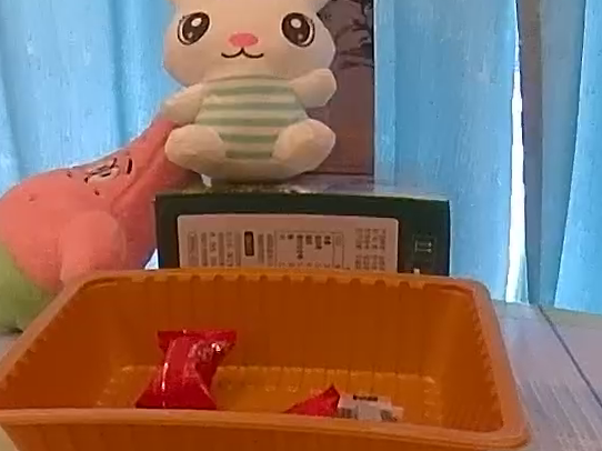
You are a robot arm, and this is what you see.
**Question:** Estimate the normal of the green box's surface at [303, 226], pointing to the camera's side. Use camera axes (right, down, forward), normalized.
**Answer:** [-0.06, 0.09, -0.99]

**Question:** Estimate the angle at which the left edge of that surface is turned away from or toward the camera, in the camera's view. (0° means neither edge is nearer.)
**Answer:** Away by 3°

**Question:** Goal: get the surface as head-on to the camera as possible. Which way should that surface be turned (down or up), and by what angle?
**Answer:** Turn it up by 5°

